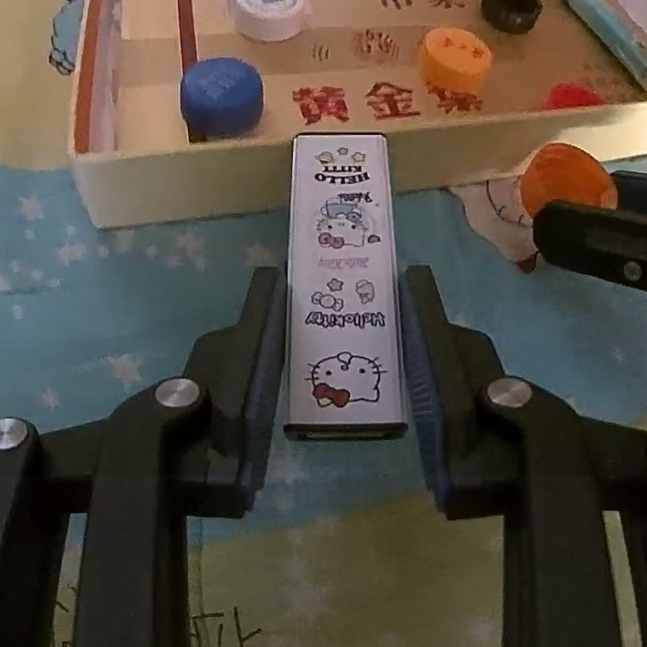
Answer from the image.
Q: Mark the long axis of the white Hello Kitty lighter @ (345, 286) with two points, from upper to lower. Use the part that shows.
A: (340, 133) and (350, 438)
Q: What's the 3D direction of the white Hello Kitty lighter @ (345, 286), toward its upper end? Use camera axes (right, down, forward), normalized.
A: [-0.01, -0.93, 0.36]
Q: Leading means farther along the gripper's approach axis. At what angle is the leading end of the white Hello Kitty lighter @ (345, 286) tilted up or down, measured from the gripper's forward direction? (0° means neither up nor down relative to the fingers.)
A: up by 35 degrees
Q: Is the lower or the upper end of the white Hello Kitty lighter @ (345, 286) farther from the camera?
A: upper
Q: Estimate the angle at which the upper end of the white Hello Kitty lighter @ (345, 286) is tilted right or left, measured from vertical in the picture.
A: left by 2 degrees
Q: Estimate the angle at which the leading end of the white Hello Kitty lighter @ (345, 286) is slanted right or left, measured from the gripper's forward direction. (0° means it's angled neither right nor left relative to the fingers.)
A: left by 2 degrees
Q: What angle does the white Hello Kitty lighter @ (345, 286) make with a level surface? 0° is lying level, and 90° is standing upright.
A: 5 degrees
